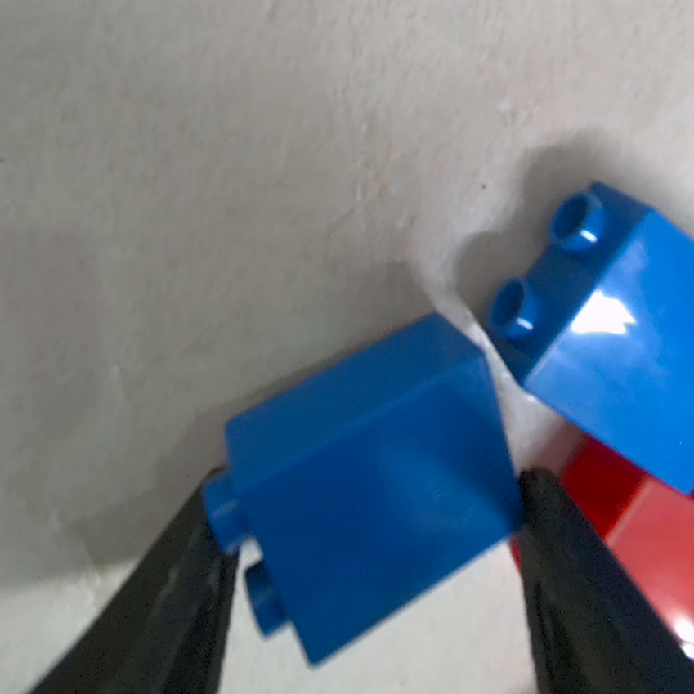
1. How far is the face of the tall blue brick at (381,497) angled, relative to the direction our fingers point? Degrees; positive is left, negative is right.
-12
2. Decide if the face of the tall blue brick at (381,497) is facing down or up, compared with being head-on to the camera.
Down
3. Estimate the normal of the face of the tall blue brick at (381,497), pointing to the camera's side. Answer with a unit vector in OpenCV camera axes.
(0.14, 0.37, -0.92)
